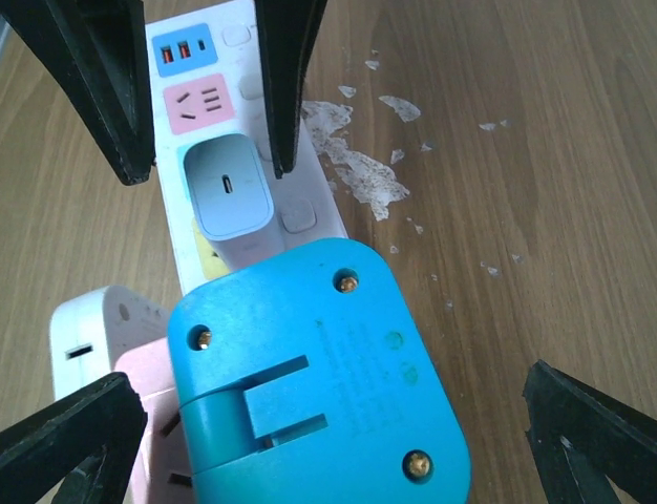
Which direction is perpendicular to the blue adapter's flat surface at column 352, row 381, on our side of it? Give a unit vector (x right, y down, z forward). x=-0.17, y=-0.38, z=-0.91
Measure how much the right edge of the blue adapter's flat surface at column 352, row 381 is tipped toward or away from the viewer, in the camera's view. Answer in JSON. {"direction": "toward", "degrees": 7}
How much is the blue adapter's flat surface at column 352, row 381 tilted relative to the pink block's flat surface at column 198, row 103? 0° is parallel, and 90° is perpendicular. 7 degrees
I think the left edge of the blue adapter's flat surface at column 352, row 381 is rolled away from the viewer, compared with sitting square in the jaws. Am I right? yes
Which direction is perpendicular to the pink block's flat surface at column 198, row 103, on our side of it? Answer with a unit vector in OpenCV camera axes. x=-0.06, y=-0.37, z=-0.93
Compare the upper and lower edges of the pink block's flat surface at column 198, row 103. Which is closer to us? lower
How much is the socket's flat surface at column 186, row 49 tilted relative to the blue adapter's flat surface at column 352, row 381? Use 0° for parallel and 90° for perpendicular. 6 degrees
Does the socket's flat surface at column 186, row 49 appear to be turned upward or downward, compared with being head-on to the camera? up
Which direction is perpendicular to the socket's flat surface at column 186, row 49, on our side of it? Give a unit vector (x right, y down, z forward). x=-0.06, y=-0.36, z=-0.93
